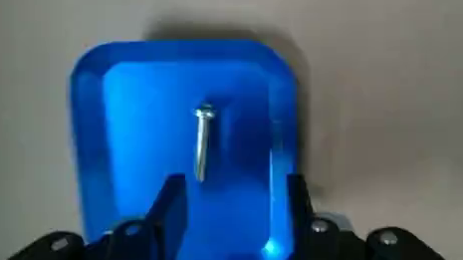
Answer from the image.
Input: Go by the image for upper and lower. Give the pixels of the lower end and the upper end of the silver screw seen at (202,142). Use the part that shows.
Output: (199,181) and (205,104)
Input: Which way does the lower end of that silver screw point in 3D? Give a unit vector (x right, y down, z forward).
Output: (-0.09, 0.92, 0.37)
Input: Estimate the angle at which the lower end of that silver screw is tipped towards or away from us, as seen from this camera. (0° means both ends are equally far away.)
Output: 24 deg away
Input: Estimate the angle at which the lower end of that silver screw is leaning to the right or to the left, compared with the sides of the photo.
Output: 5 deg left
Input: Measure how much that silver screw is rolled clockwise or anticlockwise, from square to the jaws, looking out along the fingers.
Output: 7 deg clockwise
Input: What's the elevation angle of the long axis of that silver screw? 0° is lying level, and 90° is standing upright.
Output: 3 deg
